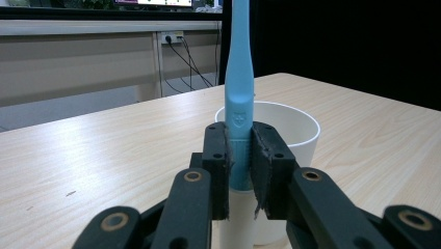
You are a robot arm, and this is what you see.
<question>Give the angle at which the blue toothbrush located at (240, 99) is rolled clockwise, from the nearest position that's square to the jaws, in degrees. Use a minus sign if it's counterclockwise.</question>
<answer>-1</answer>
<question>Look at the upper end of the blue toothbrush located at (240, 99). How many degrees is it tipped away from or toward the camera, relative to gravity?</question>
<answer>14 degrees away</answer>
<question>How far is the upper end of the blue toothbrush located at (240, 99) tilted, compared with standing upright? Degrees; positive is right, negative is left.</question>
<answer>-4</answer>
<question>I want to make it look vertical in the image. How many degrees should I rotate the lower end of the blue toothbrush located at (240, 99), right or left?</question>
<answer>0 degrees</answer>
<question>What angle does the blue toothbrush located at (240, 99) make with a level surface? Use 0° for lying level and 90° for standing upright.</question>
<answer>75 degrees</answer>
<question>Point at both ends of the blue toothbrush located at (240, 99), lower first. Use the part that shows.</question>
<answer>(240, 190) and (239, 0)</answer>
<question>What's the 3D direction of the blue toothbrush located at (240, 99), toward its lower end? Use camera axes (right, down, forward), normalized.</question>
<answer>x=0.02, y=0.98, z=0.21</answer>
